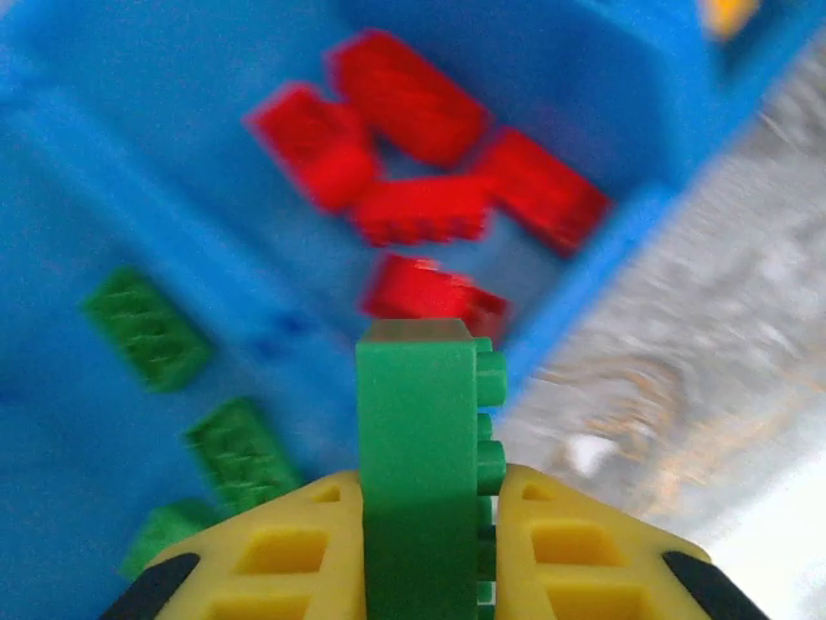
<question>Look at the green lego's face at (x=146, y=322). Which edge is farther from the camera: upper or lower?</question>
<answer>The upper edge.</answer>
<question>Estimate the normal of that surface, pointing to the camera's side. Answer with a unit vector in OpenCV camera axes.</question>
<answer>x=-0.01, y=-0.22, z=-0.98</answer>
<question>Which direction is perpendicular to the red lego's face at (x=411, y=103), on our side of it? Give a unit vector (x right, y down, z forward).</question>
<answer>x=0.07, y=0.02, z=-1.00</answer>
